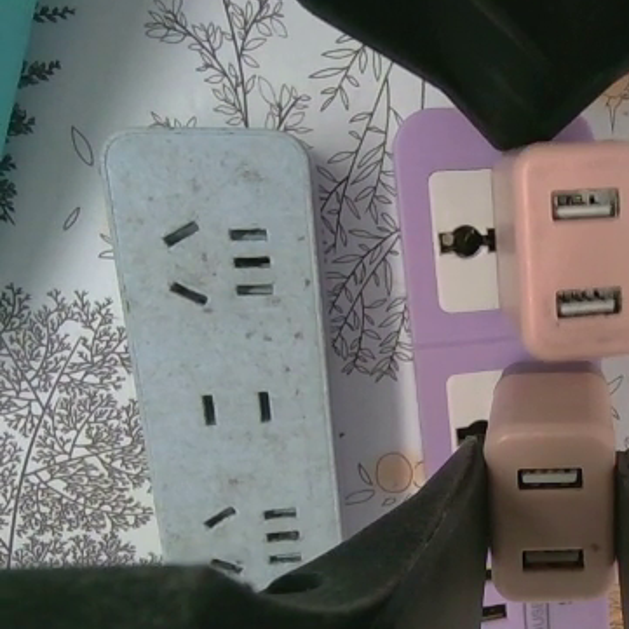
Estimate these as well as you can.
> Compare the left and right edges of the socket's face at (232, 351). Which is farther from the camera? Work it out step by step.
Normal (right, down, forward): (-0.11, 0.16, -0.98)
Result: Left
